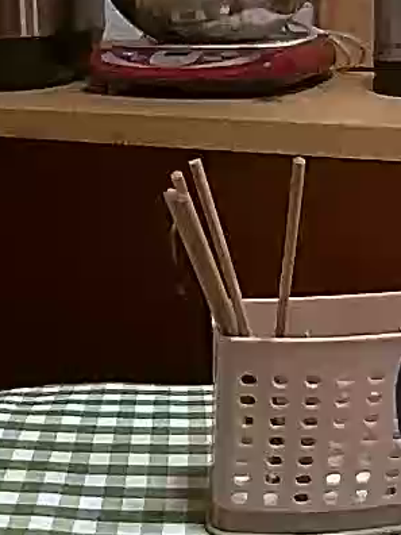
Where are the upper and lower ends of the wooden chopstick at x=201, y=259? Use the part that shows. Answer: x=169, y=178 and x=234, y=339
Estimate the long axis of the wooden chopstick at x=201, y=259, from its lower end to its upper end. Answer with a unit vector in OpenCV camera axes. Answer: [-0.31, -0.75, -0.59]
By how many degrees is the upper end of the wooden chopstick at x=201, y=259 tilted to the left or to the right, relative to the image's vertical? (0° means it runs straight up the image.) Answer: 22 deg left
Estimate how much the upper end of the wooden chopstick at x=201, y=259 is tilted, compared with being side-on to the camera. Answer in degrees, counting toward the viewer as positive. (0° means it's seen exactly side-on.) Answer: 36
